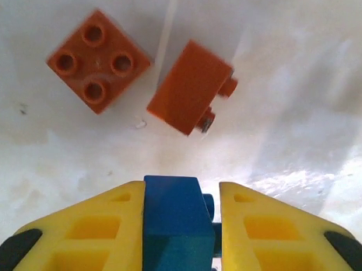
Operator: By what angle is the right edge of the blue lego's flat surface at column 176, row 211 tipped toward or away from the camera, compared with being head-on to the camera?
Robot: 11° away
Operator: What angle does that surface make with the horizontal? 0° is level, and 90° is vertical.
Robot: 78°
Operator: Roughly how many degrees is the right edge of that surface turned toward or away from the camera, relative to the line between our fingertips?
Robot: 7° away
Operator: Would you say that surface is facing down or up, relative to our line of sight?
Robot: Up
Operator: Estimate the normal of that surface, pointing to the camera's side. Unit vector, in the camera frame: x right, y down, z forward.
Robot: (0.13, -0.89, -0.44)
